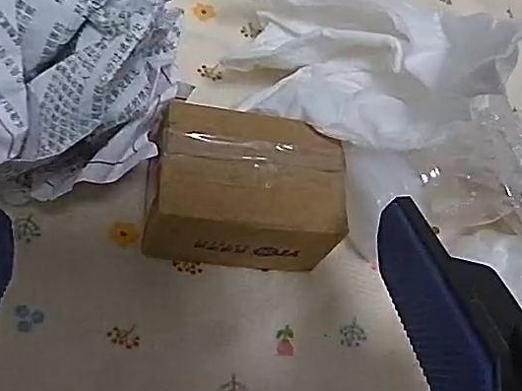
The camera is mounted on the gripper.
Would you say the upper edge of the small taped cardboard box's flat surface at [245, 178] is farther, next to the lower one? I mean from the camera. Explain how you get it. Normal (right, down, forward): (0.29, -0.41, -0.86)
Result: Yep.
